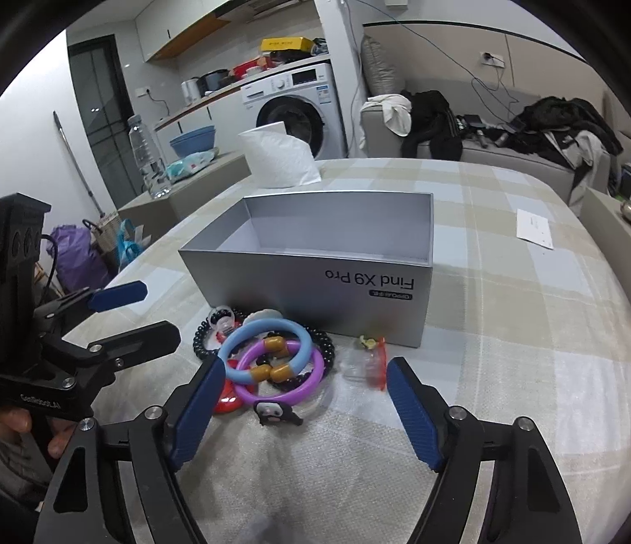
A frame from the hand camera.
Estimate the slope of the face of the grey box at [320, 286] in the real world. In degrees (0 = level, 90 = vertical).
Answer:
89 degrees
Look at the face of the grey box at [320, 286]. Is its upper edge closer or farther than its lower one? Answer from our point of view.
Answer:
closer
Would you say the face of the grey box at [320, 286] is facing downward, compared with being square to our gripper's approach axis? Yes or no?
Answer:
yes
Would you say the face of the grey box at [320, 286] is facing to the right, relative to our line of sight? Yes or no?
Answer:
no
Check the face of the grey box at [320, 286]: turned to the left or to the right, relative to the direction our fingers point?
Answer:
left
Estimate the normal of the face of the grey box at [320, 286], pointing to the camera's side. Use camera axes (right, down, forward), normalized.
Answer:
(-0.38, 0.60, -0.70)
